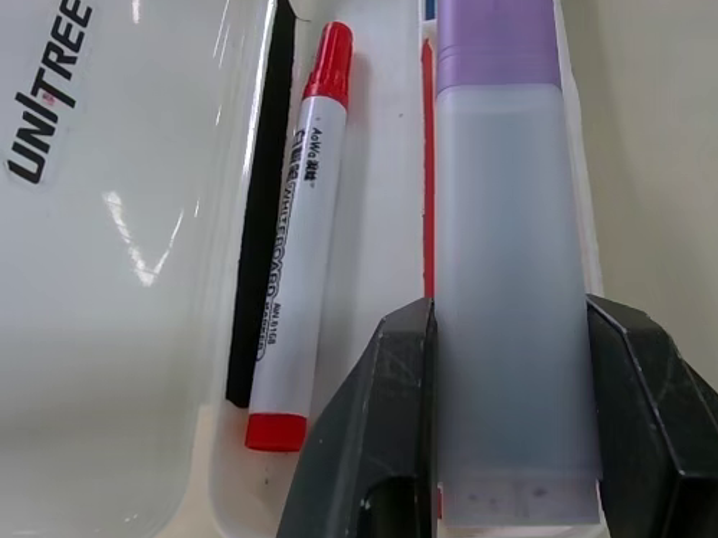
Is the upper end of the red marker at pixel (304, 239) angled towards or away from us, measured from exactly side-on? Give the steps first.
Ends: upper (337, 23); lower (273, 450)
Axis, lower to upper (right, down, forward): (0.10, -0.91, 0.39)
Result: Away
